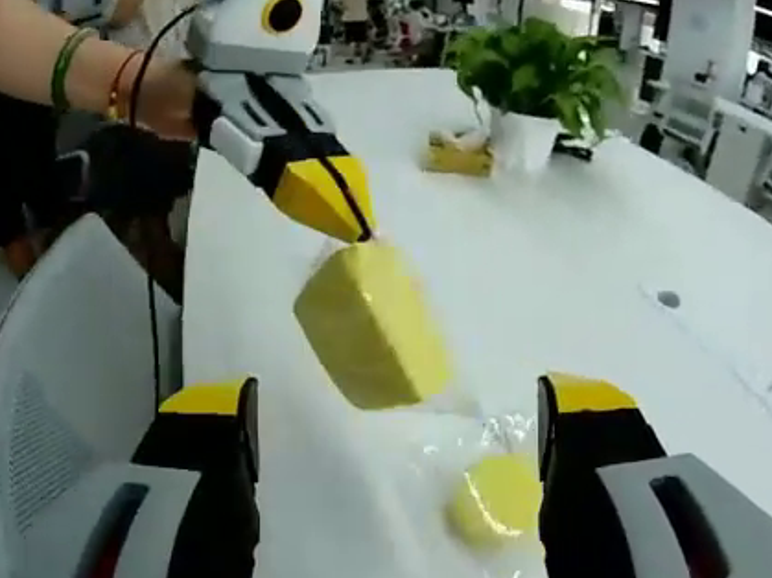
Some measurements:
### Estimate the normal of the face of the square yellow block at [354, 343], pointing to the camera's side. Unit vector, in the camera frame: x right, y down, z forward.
x=-0.58, y=0.26, z=-0.77

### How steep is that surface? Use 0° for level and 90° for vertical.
72°

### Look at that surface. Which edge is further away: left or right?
the left edge

